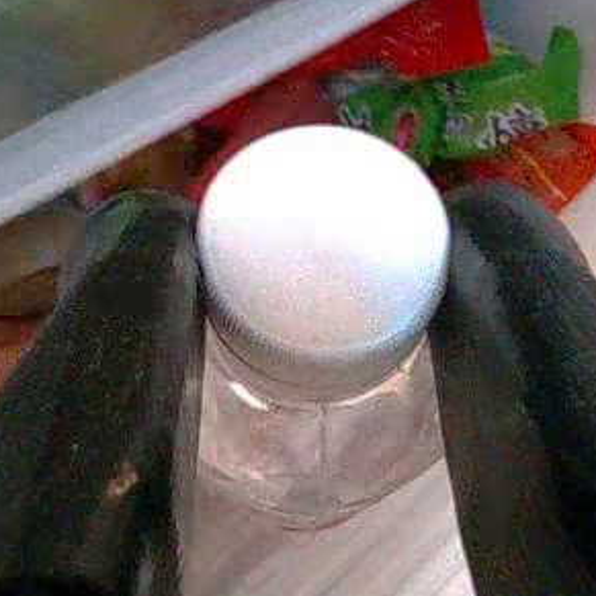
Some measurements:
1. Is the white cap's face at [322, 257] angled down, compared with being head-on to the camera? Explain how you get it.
Normal (right, down, forward): (-0.03, -0.30, -0.95)
Result: No.
